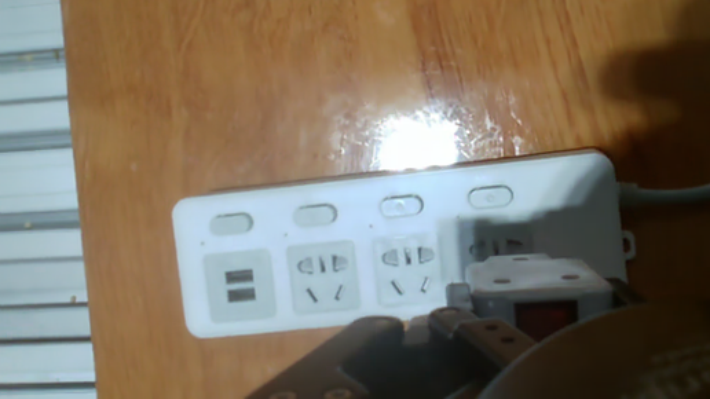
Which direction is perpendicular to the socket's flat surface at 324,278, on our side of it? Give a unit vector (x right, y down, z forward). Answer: x=-0.23, y=0.12, z=-0.97
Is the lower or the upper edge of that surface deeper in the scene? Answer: Lower.
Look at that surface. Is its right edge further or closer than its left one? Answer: Closer.
